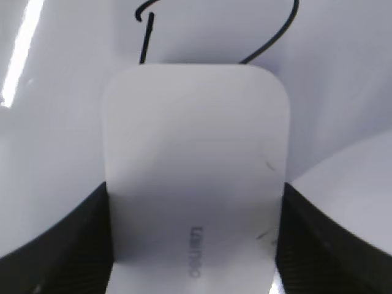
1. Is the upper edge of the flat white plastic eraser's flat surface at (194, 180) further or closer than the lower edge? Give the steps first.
Normal (right, down, forward): (0.02, 0.29, -0.96)
Result: Closer
